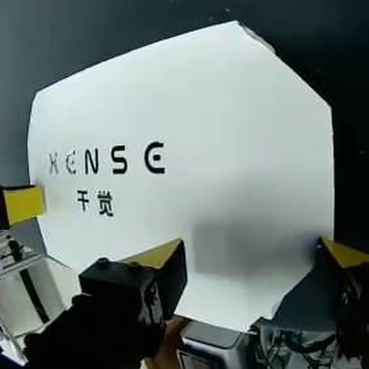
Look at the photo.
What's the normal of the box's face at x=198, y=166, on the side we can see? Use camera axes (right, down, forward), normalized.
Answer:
(-0.55, 0.15, -0.82)
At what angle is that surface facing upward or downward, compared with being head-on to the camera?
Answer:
6 degrees down
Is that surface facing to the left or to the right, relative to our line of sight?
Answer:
Left
